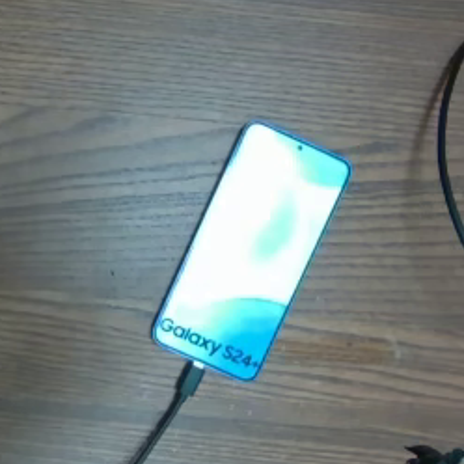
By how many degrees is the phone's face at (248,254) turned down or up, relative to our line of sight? 0 degrees
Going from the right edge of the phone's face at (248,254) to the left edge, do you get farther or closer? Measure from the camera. Closer
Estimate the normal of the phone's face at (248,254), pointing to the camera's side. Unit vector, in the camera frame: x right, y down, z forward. (0.26, -0.03, -0.97)
